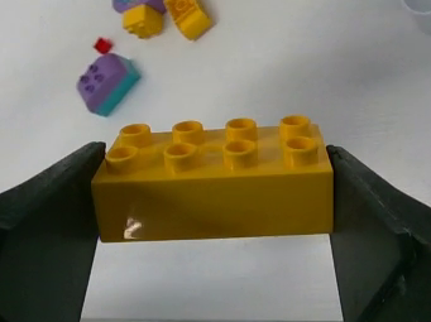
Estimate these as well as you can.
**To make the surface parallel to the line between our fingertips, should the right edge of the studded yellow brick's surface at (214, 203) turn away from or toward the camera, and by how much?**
turn it away from the camera by 1 deg

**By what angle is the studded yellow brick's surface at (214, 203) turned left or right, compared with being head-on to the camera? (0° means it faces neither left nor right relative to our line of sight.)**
left by 4 deg

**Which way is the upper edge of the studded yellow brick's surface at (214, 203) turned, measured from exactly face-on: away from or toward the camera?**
toward

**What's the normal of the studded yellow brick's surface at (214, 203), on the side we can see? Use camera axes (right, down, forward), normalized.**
x=-0.06, y=0.46, z=-0.89

